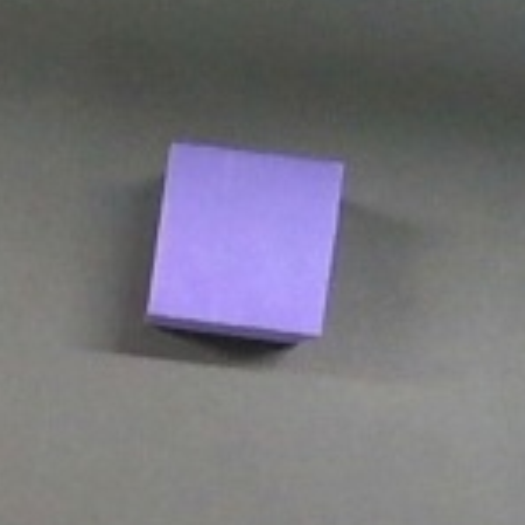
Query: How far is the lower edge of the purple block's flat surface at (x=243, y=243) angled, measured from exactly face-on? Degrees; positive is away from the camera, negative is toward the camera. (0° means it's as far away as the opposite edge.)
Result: -6
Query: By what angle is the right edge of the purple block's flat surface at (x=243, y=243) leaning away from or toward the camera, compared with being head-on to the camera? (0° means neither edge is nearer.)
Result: away from the camera by 6°
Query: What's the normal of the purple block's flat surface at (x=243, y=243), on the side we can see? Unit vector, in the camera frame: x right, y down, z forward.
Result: (0.12, -0.09, -0.99)
